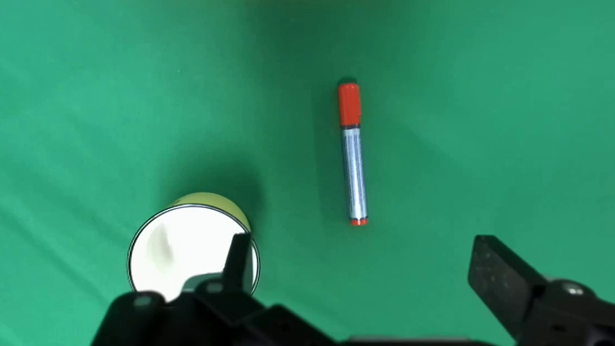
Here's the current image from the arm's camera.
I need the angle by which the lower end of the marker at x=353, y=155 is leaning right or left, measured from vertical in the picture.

5 degrees right

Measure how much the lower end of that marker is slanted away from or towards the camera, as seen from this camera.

7 degrees away from the camera

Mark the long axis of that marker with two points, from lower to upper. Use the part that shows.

x=359, y=225 and x=347, y=82

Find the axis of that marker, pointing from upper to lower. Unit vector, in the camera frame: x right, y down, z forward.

x=0.11, y=0.98, z=0.15

